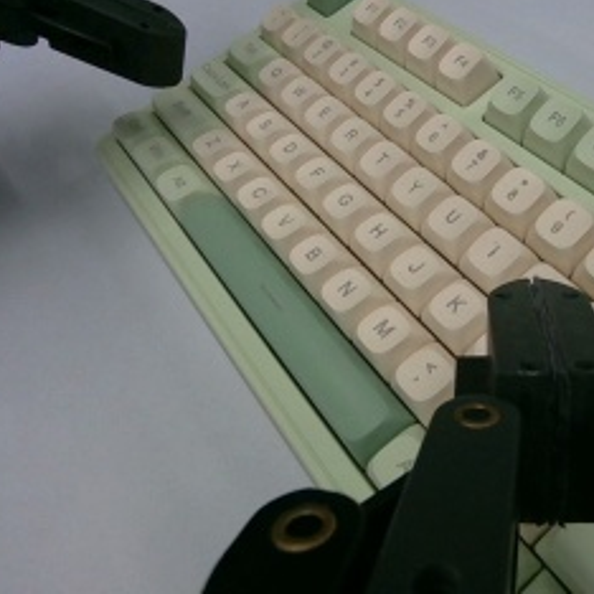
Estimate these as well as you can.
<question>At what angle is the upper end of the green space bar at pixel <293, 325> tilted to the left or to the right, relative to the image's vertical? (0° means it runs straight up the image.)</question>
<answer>39 deg left.</answer>
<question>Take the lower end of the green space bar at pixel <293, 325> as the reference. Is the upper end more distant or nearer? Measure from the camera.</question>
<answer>More distant.</answer>
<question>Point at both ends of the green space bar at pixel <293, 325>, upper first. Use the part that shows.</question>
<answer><190, 197> and <388, 443></answer>
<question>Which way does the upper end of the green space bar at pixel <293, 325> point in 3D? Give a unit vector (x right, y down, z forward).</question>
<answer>[-0.47, -0.59, 0.65]</answer>
